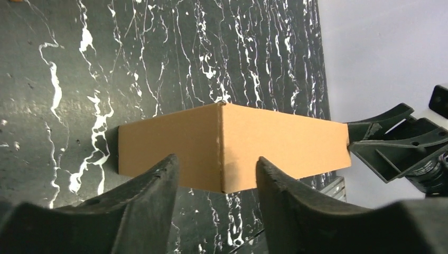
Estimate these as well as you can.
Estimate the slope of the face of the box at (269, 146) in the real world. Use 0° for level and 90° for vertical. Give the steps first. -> Normal (right, down, forward): x=0.70, y=-0.09, z=-0.71
Up: x=0.71, y=-0.07, z=-0.71
Result: 1 deg.
